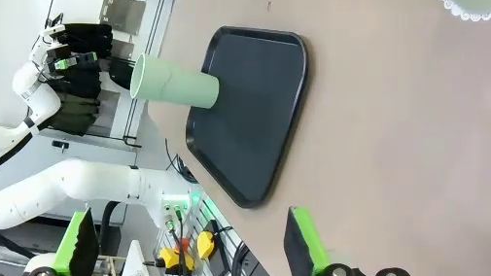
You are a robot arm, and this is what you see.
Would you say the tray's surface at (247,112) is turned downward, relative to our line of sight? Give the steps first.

Normal (right, down, forward): x=-0.84, y=-0.16, z=-0.52
Result: No

